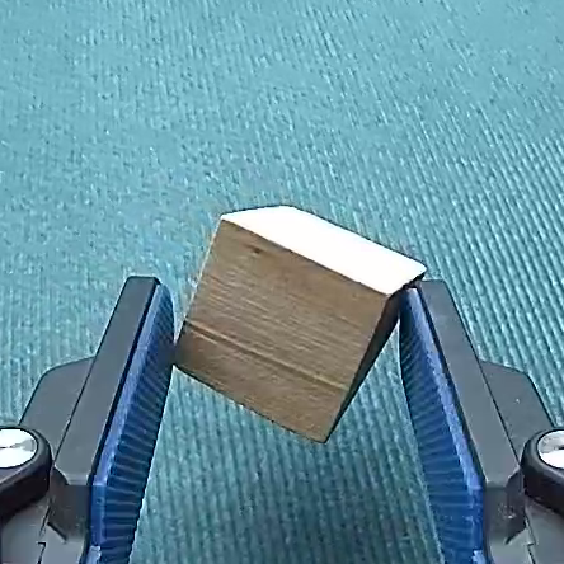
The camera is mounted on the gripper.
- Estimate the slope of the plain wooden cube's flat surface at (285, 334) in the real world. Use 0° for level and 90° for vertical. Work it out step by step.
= Normal (right, down, forward): x=-0.38, y=0.21, z=-0.90
Up: x=-0.02, y=-0.52, z=-0.85
Result: 48°
